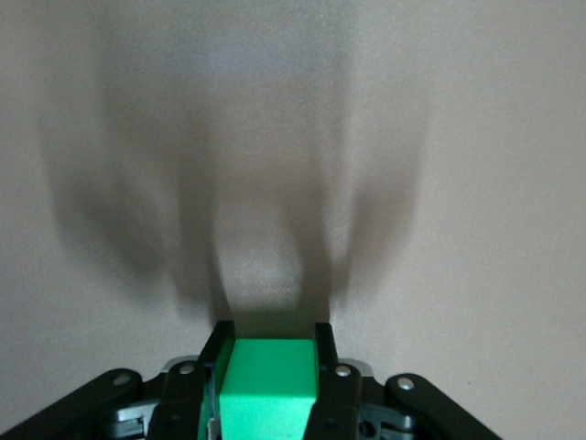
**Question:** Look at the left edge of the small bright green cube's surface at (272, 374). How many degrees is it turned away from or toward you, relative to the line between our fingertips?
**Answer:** Toward by 3°

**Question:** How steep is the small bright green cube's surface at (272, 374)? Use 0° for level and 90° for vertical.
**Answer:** 89°

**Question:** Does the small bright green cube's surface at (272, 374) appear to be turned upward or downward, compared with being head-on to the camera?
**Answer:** Up

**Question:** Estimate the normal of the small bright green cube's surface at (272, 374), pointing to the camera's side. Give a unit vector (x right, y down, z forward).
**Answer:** x=0.03, y=-0.96, z=-0.29

